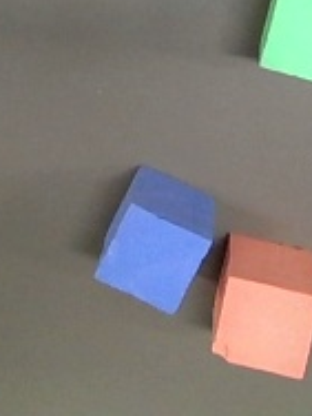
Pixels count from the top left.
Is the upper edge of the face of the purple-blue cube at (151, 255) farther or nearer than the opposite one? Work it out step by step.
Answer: Normal (right, down, forward): (-0.07, 0.44, -0.90)
Result: nearer
